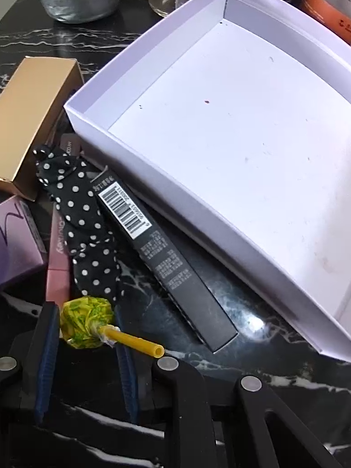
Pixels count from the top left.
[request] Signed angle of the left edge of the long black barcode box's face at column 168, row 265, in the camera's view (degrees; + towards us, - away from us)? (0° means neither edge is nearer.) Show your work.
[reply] Normal (right, down, forward): x=0.10, y=-0.19, z=-0.98
Result: 5
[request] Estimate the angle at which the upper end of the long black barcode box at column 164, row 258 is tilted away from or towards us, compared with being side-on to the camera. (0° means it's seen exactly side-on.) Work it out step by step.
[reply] Ends: upper column 99, row 175; lower column 225, row 344
Axis, lower to upper (right, down, forward): x=-0.62, y=-0.78, z=0.09
Result: Away from us by 3°.
